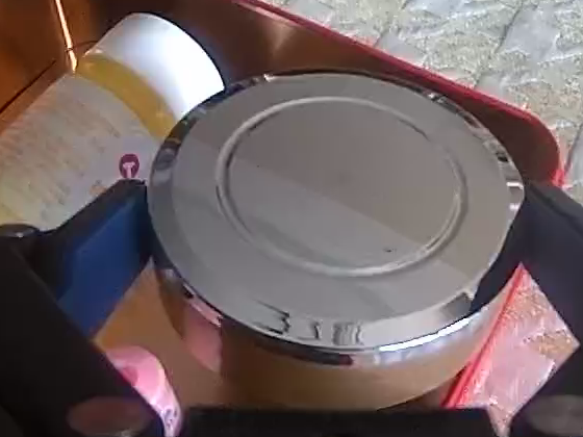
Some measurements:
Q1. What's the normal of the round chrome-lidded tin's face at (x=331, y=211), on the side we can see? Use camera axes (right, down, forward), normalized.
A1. [-0.01, -0.56, -0.83]

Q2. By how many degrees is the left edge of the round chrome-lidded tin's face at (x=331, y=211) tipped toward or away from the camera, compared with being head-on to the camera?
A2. Toward the camera by 2°

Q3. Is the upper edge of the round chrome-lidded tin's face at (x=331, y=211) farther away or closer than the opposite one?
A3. Farther away

